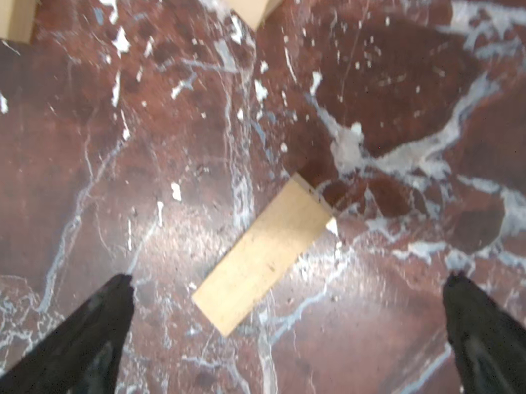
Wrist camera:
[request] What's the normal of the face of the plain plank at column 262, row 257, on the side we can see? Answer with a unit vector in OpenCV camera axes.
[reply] x=-0.23, y=0.24, z=-0.94
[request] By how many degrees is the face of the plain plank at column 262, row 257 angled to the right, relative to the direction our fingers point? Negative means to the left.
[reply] -12
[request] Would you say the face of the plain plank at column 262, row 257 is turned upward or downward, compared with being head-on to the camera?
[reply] down
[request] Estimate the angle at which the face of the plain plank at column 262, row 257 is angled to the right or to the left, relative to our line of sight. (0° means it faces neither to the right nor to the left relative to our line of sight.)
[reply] 15° left
